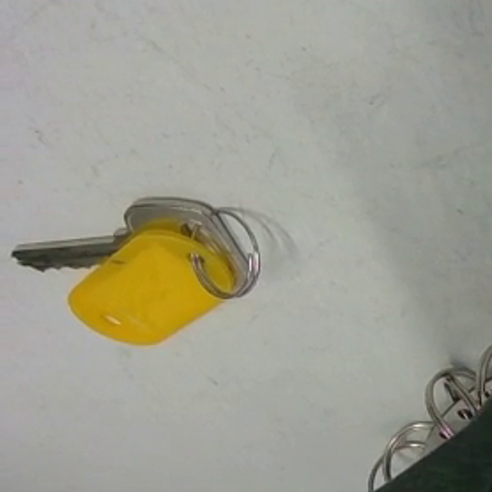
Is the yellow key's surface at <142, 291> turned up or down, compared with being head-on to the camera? Down
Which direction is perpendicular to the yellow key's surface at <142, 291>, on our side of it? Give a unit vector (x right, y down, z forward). [-0.38, 0.66, -0.64]
